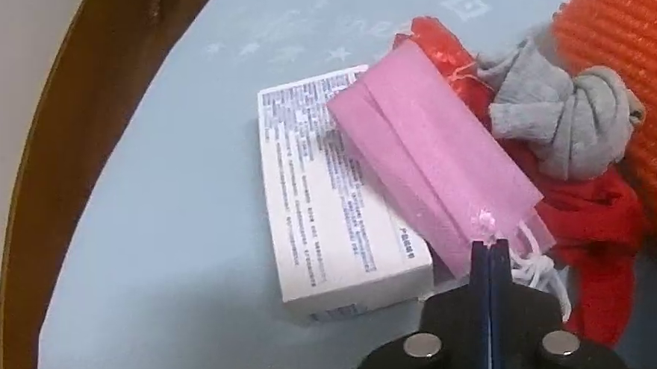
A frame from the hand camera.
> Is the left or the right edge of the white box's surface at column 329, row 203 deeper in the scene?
left
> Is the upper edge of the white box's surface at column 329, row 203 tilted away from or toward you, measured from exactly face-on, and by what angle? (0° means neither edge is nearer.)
away by 29°
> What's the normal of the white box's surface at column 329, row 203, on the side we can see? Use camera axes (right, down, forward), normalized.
[-0.20, -0.50, -0.84]
